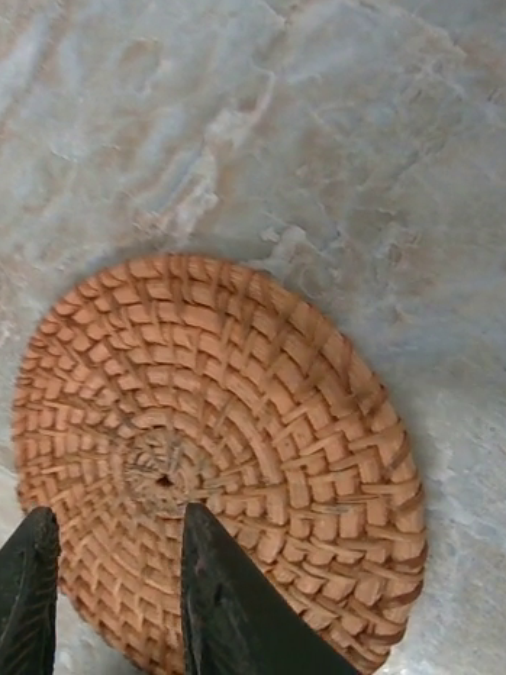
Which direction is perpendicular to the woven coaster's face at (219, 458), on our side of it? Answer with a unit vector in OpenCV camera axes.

x=-0.39, y=0.13, z=-0.91

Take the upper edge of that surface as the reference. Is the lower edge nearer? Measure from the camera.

no

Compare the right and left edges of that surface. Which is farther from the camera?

left

